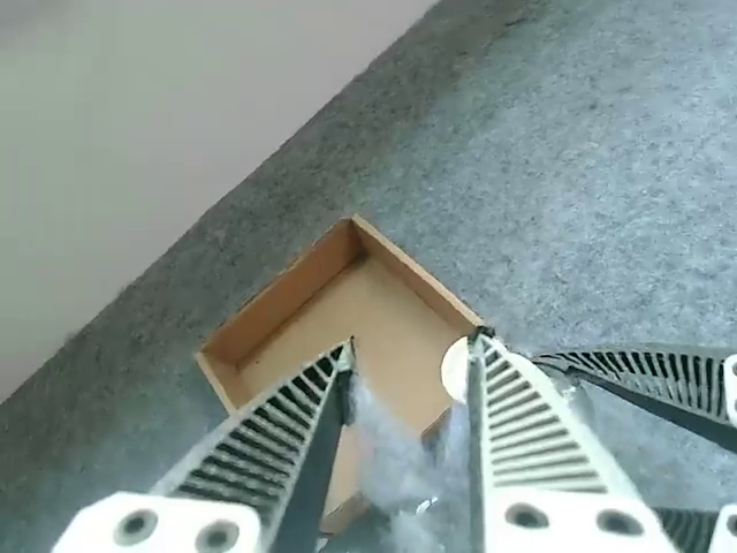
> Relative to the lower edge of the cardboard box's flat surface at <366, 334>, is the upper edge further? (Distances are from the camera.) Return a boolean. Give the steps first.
Normal (right, down, forward): [-0.30, -0.43, -0.85]
Result: True
